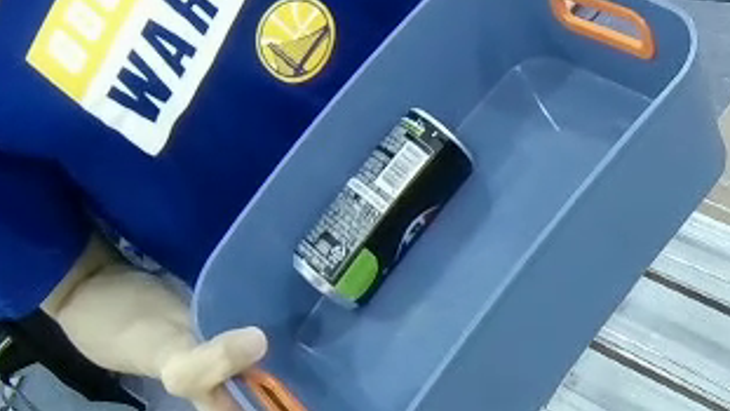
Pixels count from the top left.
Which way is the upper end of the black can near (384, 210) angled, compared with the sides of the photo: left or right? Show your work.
Ends: upper (450, 131); lower (320, 291)
Result: right
